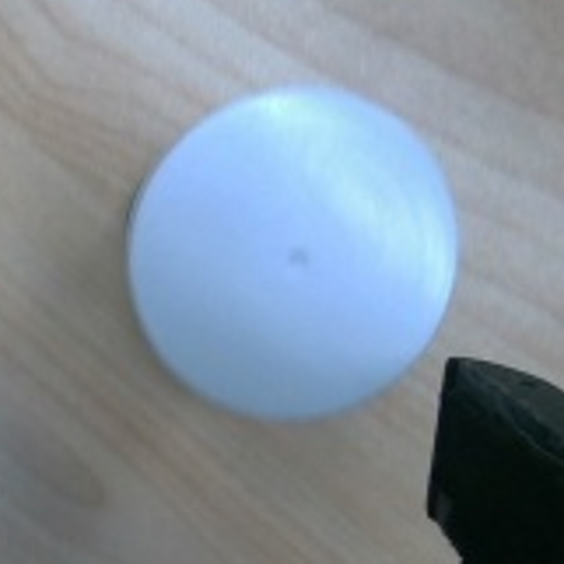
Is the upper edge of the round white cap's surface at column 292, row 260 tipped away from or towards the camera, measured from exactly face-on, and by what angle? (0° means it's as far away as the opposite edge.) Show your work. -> Normal (right, down, forward): (0.22, 0.10, -0.97)
Result: 4 degrees towards
